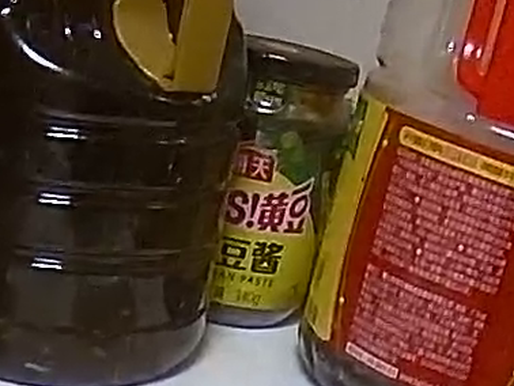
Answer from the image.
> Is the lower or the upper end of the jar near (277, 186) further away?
Lower
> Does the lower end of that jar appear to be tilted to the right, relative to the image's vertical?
No
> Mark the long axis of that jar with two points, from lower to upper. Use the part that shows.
(247, 329) and (306, 45)
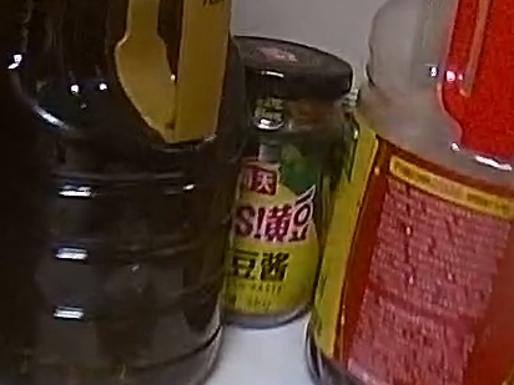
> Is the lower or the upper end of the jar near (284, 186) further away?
Lower
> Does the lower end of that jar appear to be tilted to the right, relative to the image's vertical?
No
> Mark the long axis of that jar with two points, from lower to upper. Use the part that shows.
(261, 329) and (303, 44)
